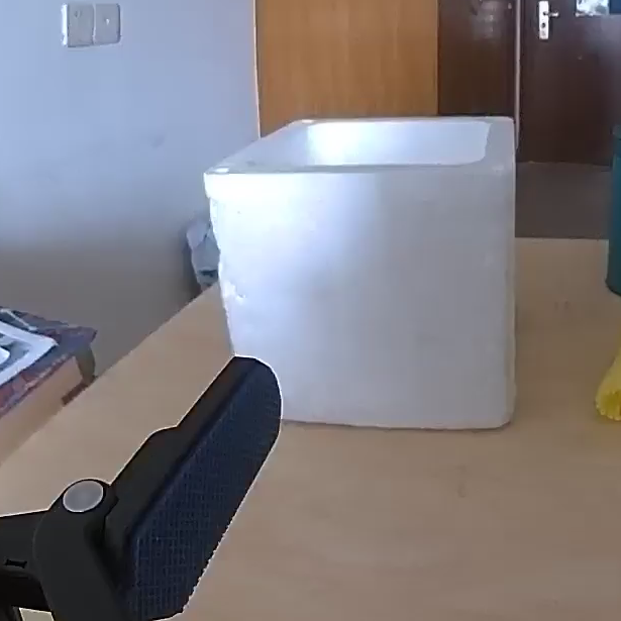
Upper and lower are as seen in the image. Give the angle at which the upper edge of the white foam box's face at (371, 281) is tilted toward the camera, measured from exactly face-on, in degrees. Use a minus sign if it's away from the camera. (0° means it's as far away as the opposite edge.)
23
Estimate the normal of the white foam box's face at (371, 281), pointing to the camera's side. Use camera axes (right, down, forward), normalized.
x=-0.06, y=0.43, z=-0.90
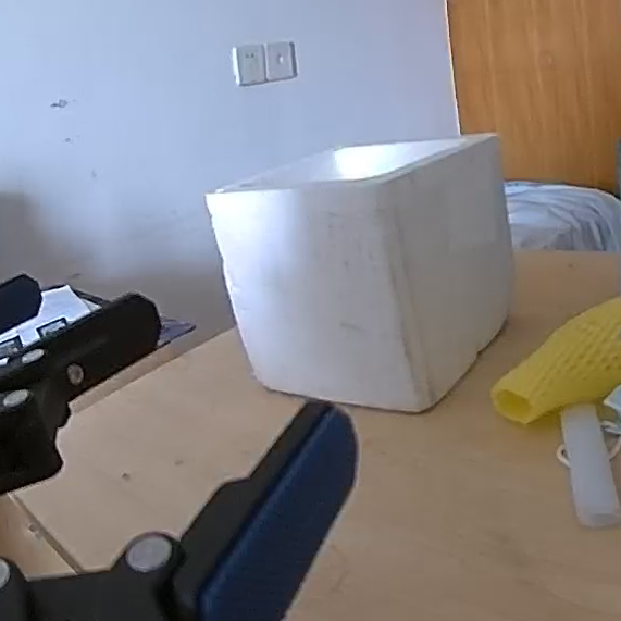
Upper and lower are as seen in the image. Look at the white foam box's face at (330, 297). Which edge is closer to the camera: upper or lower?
upper
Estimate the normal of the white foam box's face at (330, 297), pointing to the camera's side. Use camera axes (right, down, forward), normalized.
x=-0.47, y=0.38, z=-0.79
